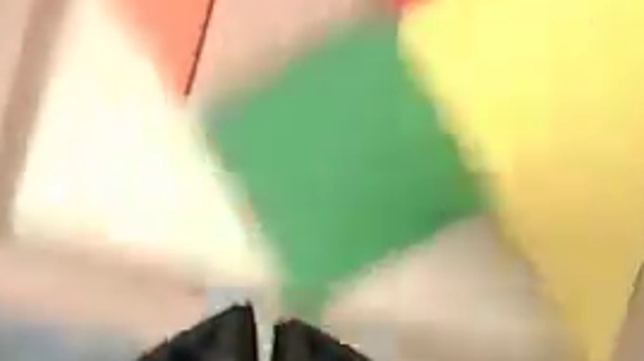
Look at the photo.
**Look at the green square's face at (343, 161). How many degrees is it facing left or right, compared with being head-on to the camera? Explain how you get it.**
Normal (right, down, forward): (0.03, 0.04, -1.00)
Result: right by 3°

